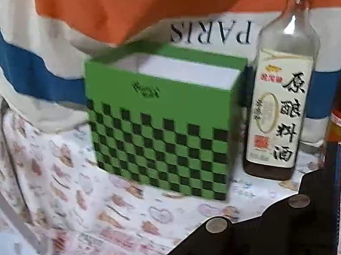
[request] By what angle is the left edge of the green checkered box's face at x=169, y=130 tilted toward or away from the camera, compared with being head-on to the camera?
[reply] 24 degrees away from the camera
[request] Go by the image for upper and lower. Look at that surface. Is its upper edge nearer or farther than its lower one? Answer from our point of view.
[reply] nearer
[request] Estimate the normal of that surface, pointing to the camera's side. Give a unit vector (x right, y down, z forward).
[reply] x=-0.36, y=0.46, z=-0.81
